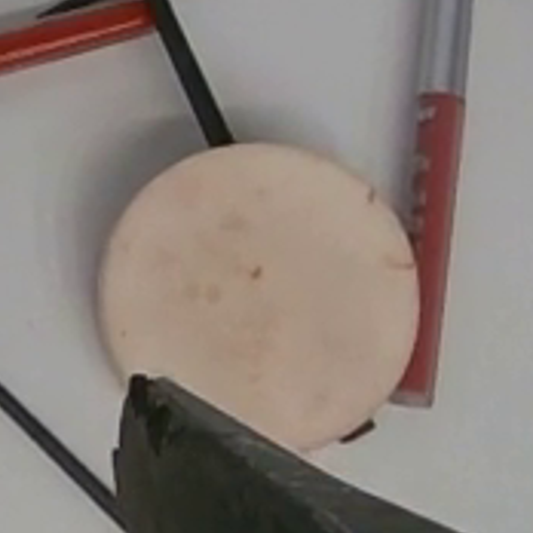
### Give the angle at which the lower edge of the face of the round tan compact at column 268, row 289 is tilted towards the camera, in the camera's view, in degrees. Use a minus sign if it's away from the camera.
1

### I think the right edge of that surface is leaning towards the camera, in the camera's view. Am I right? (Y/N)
N

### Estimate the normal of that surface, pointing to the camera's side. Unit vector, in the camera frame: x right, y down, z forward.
(0.28, -0.04, -0.96)

